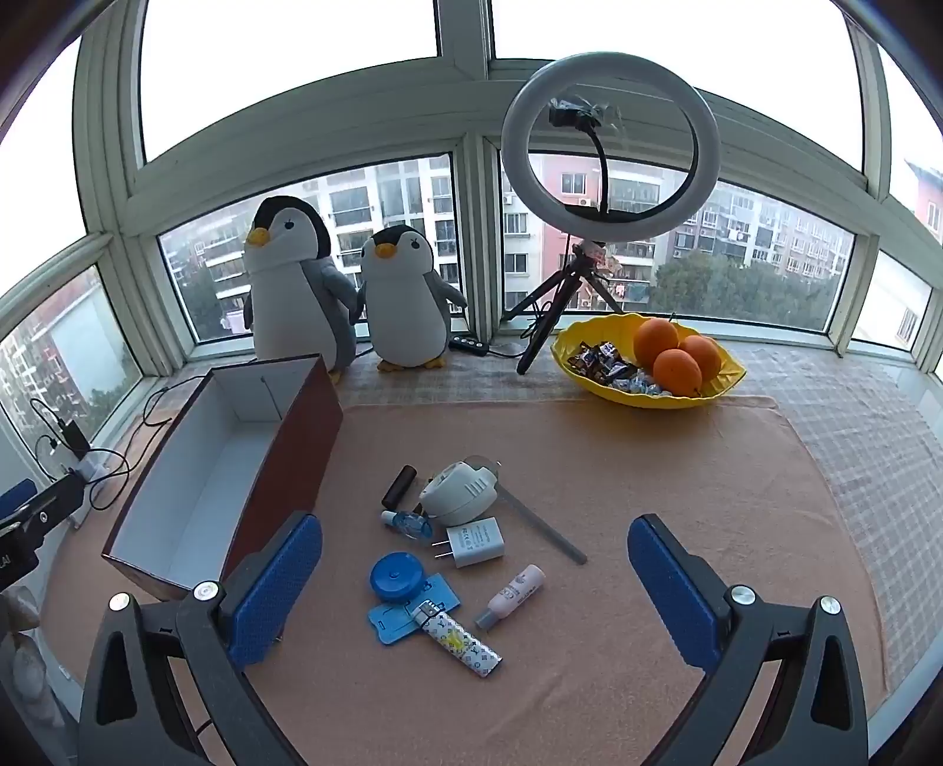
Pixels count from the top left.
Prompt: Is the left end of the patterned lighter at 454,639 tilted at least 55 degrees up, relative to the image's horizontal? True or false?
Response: False

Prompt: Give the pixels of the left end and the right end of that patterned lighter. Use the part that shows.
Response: 416,607 and 493,668

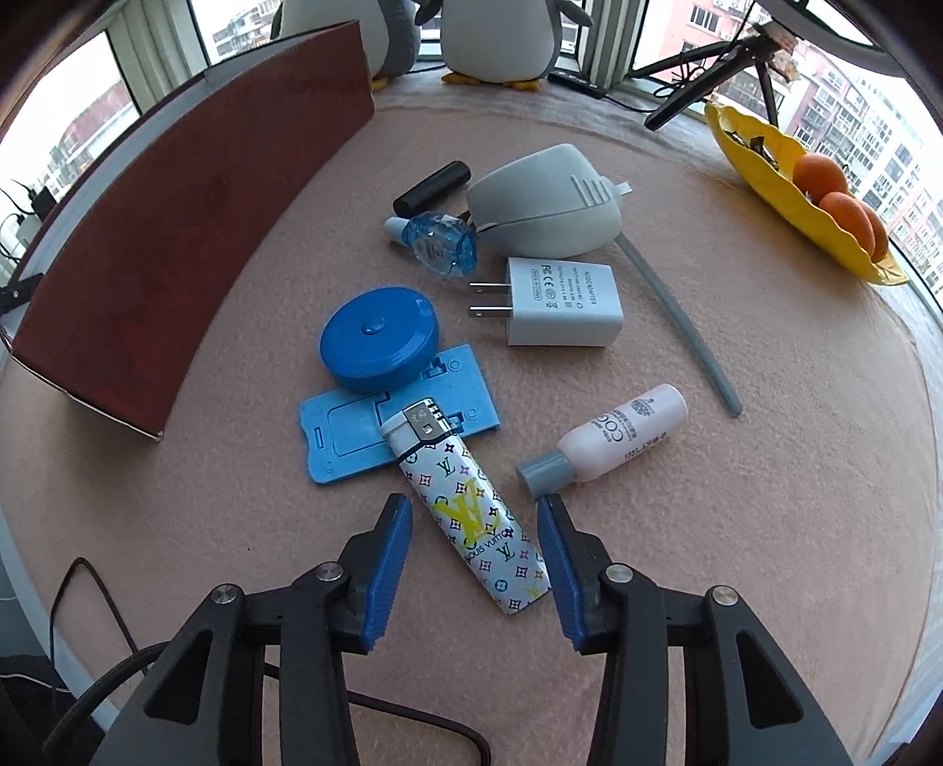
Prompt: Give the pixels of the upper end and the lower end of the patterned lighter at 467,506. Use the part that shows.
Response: 402,410 and 535,600

